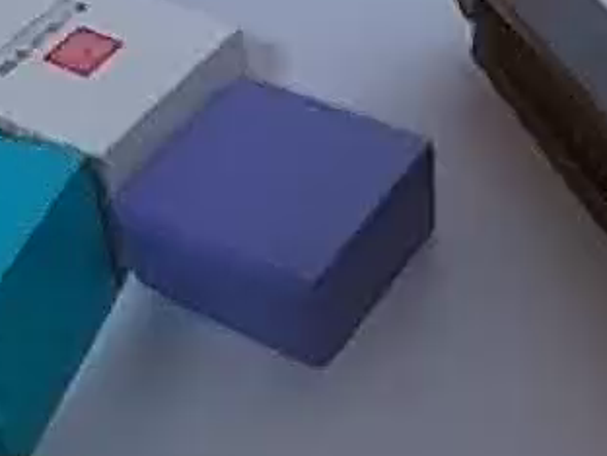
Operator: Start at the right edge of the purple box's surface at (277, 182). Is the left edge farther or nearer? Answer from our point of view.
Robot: farther
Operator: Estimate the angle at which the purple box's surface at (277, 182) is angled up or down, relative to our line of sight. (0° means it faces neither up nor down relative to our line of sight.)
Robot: up by 46 deg
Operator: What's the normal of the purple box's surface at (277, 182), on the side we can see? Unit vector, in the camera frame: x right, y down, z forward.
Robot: (-0.10, -0.68, -0.72)
